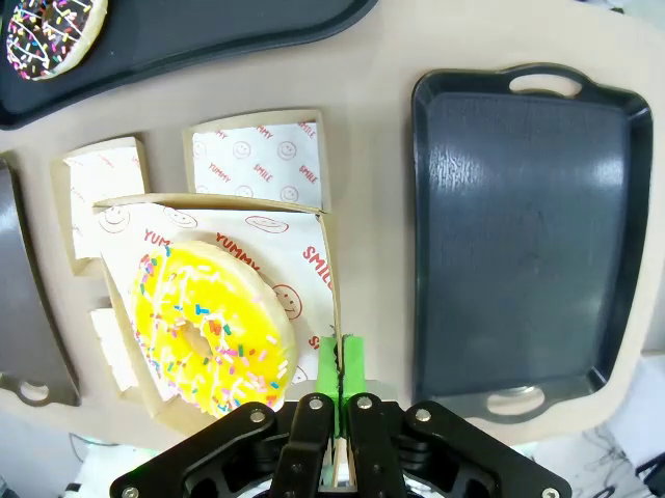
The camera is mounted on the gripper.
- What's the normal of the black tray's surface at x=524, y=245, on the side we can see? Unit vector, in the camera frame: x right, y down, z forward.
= x=-0.04, y=0.31, z=-0.95
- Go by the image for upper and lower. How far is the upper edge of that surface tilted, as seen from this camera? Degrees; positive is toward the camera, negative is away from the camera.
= 19
